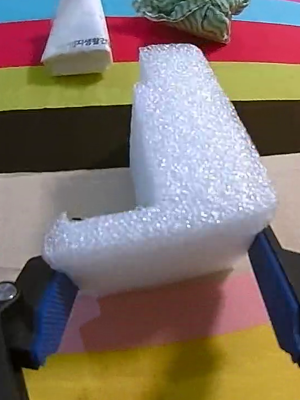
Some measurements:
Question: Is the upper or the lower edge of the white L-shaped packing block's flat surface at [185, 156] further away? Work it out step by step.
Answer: Normal (right, down, forward): x=-0.03, y=-0.50, z=-0.86
Result: The upper edge

